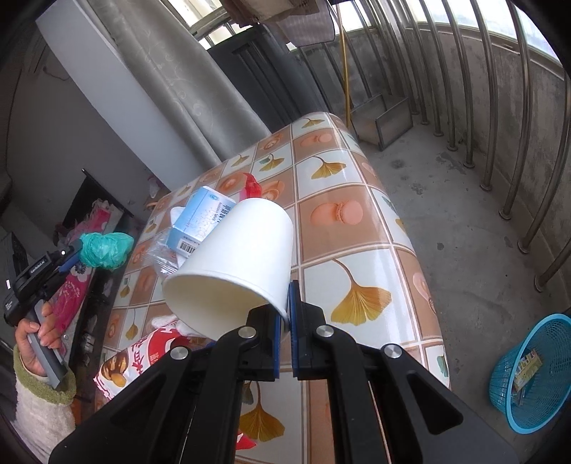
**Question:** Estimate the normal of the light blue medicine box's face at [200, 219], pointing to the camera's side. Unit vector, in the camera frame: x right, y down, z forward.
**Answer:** (0.56, -0.74, -0.38)

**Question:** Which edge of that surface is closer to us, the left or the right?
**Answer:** Left

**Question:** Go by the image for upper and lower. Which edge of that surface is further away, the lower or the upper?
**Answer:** Upper

